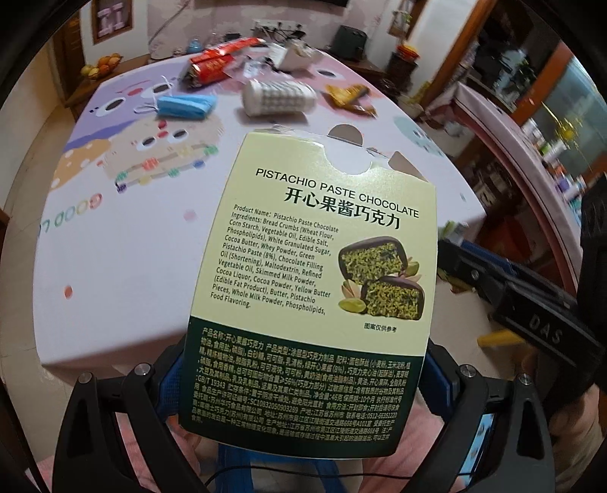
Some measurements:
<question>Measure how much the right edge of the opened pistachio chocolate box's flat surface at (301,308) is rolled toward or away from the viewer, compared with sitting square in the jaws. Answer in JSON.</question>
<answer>{"direction": "away", "degrees": 4}</answer>
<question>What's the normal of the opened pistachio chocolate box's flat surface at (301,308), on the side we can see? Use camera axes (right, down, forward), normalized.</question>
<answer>[0.08, -0.24, -0.97]</answer>
